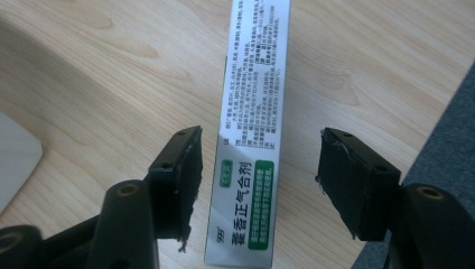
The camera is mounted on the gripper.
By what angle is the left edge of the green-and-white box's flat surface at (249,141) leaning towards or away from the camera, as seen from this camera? Towards the camera by 3 degrees
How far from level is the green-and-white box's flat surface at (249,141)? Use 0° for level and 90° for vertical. 0 degrees
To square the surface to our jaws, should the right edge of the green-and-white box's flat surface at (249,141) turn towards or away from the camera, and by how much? 0 degrees
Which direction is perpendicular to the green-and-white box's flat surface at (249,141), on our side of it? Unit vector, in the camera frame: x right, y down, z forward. [0.01, -0.13, -0.99]
